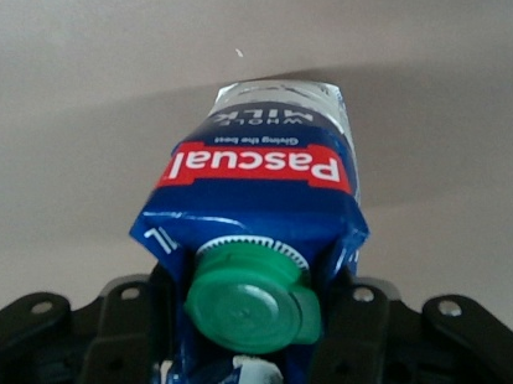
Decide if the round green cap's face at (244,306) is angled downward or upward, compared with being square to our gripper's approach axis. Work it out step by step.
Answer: Normal (right, down, forward): [-0.18, 0.53, -0.83]
Fingers: [0.06, -0.29, 0.96]
Result: Down.
